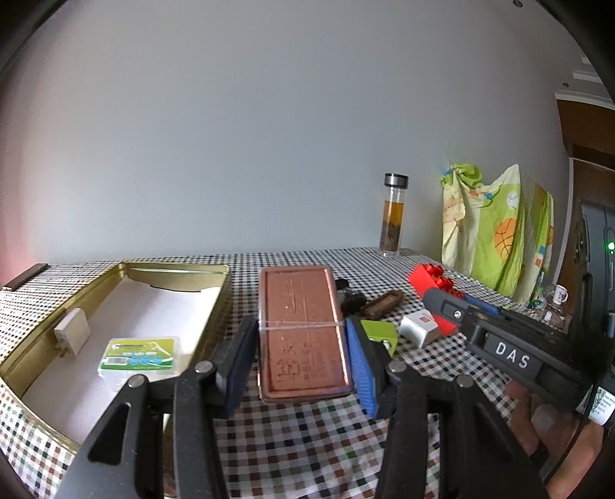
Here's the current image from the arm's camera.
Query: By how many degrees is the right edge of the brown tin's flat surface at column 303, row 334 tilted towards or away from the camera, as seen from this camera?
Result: 1° away from the camera
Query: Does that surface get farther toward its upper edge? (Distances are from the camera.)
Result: yep
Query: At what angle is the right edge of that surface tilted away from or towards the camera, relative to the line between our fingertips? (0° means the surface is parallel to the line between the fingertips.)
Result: 0°
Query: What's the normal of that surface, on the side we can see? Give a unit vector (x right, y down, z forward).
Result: [0.03, -0.71, -0.70]
